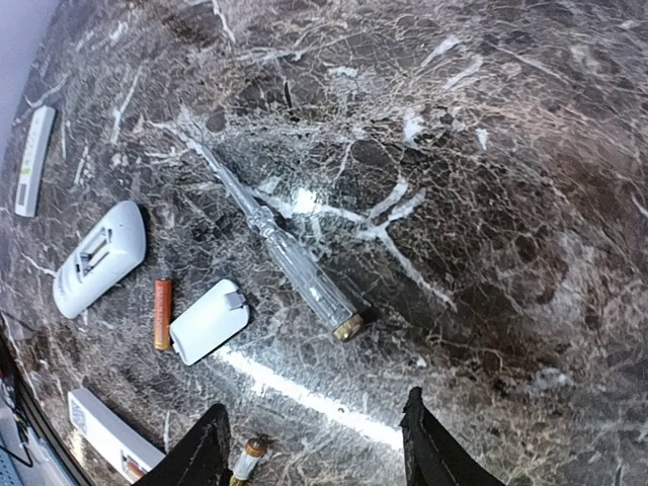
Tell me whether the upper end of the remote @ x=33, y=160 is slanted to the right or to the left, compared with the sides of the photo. Right
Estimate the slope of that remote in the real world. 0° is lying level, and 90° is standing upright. 1°
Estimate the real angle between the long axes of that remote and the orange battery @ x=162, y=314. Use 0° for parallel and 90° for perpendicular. 2°
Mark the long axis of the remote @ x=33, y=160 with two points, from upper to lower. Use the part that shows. x=45, y=106 and x=25, y=216
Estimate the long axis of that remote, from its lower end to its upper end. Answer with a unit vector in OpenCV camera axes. x=0.13, y=-0.99, z=-0.01
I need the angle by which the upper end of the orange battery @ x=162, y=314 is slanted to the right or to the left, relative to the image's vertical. 3° right
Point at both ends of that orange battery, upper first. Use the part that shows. x=164, y=279 and x=161, y=349
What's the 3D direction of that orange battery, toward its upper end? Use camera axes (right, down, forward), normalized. x=0.11, y=-0.99, z=0.02
